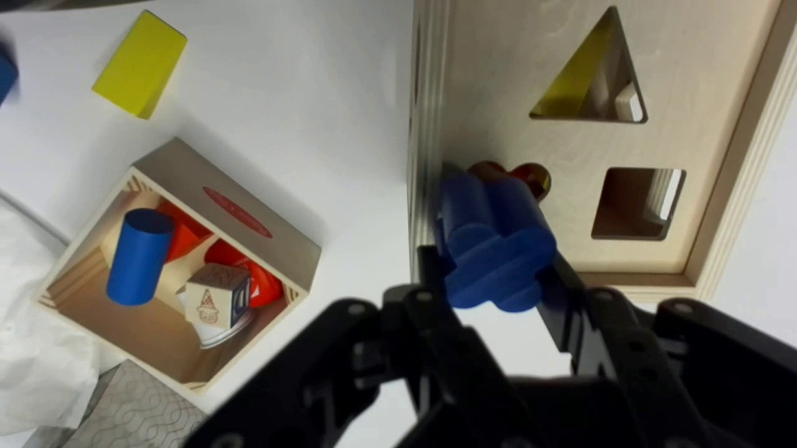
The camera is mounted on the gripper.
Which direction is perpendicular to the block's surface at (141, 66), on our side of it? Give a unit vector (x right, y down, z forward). (0.16, 0.18, -0.97)
